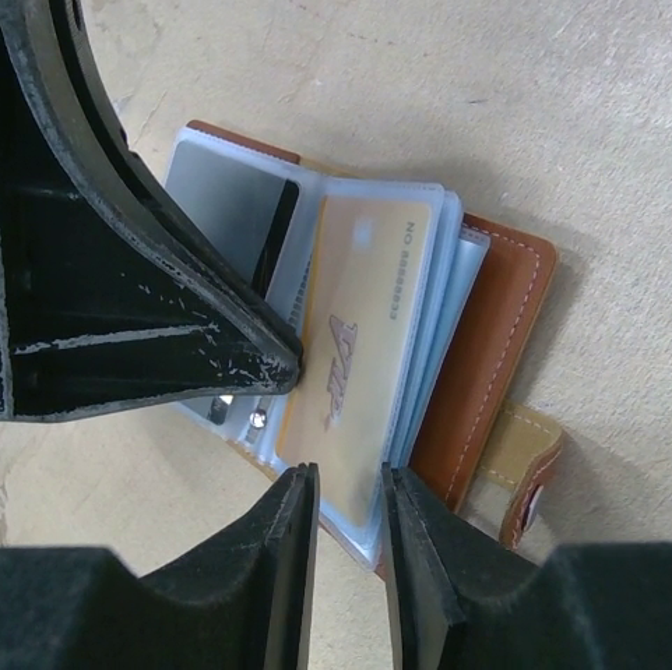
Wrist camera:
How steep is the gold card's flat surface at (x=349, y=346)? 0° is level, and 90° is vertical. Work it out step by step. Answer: Normal (right, down, forward): (-0.81, -0.06, -0.59)
Up: (-0.63, -0.06, -0.77)
Result: 15°
